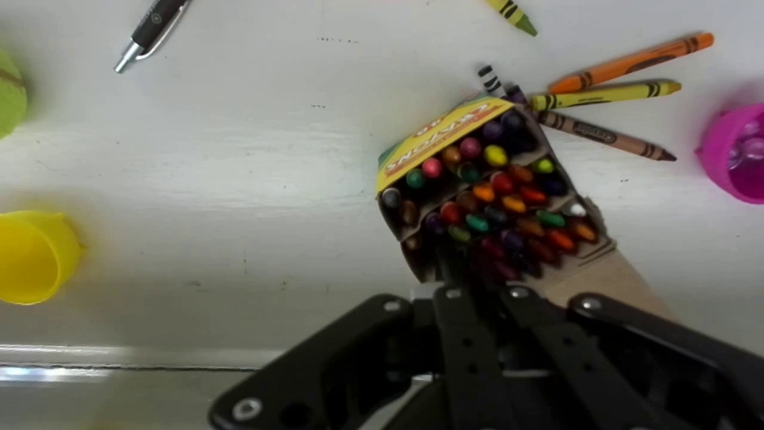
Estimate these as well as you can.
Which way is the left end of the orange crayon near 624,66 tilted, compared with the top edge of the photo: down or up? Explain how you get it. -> Ends: left 549,90; right 713,37
Result: Down.
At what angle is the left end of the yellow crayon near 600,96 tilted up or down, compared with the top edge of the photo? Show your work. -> Ends: left 530,105; right 681,85
Result: Down by 7°.
